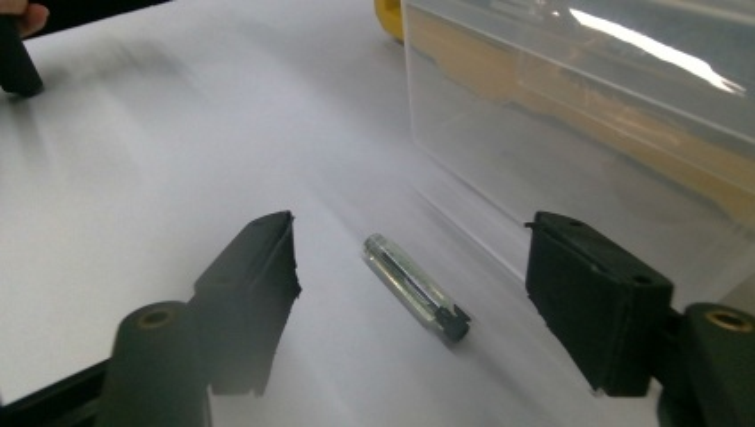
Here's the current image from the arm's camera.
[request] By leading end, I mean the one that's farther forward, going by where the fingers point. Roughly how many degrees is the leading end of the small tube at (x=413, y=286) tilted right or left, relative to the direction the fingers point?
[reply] left by 38 degrees
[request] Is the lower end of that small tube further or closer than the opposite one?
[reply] closer
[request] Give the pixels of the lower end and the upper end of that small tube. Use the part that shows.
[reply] (x=462, y=336) and (x=366, y=240)
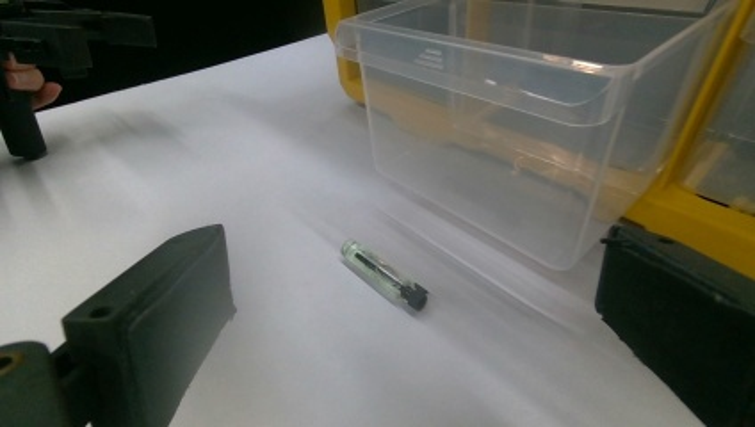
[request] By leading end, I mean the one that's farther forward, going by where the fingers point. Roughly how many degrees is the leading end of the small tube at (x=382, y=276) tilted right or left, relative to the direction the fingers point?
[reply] left by 43 degrees
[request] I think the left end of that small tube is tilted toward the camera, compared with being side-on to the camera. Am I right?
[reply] no
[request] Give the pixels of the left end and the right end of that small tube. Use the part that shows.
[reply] (x=341, y=246) and (x=423, y=306)
